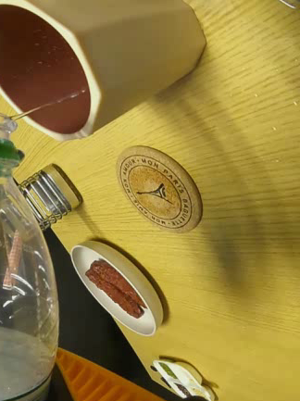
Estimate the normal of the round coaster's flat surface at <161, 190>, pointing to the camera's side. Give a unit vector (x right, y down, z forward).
[-0.59, 0.56, -0.58]
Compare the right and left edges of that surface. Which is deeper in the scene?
left
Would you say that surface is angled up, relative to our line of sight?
no
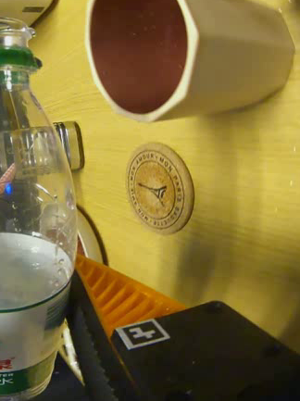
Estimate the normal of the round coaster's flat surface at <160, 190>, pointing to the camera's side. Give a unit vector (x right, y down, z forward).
[-0.74, 0.23, -0.63]
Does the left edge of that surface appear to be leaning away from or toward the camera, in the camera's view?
away
